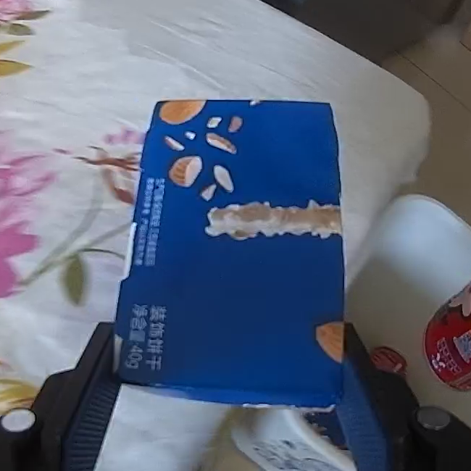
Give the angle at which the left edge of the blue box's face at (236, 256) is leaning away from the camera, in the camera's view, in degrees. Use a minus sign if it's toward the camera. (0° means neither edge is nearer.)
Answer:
1
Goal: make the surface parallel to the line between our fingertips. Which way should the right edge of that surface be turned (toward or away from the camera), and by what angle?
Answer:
turn it 3° away from the camera
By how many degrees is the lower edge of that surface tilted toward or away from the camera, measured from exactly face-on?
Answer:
20° toward the camera
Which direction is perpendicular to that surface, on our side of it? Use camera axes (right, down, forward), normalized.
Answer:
(-0.02, -0.39, -0.92)
